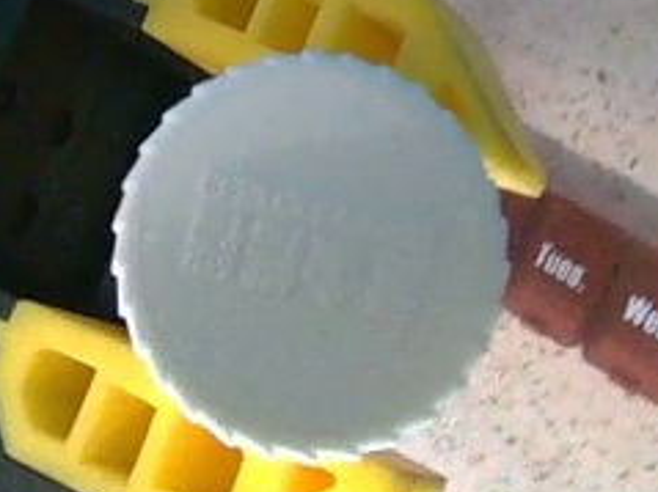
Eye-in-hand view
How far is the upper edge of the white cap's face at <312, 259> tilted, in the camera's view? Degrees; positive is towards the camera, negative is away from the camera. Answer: 0
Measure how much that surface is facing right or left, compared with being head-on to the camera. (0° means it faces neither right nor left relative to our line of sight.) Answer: 0°.
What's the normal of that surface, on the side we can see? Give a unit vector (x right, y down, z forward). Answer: (0.02, 0.00, -1.00)
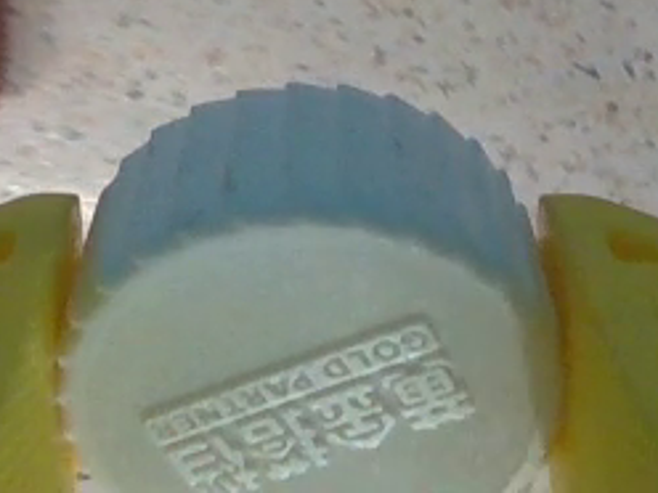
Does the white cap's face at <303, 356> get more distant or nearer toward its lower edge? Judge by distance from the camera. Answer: More distant.
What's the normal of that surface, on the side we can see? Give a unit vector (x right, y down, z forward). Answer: (0.01, 0.62, -0.78)
